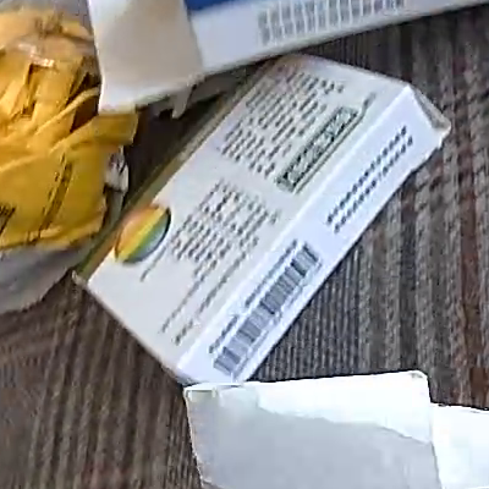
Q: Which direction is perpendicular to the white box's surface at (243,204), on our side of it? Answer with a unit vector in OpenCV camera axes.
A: x=-0.55, y=-0.52, z=-0.65
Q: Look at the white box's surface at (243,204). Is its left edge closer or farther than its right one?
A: Farther
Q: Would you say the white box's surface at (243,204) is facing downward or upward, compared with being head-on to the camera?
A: Upward
